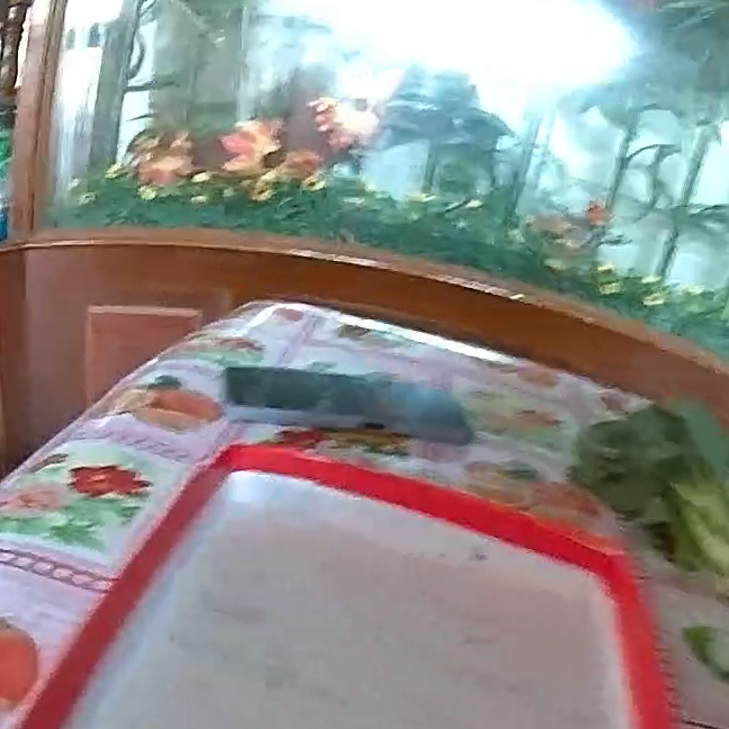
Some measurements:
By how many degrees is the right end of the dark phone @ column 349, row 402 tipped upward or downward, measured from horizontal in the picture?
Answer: down by 7 degrees
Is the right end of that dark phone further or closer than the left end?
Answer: further
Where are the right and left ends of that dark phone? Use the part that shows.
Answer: column 477, row 423 and column 220, row 390
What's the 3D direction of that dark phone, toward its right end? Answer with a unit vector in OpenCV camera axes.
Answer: (0.96, 0.15, 0.22)
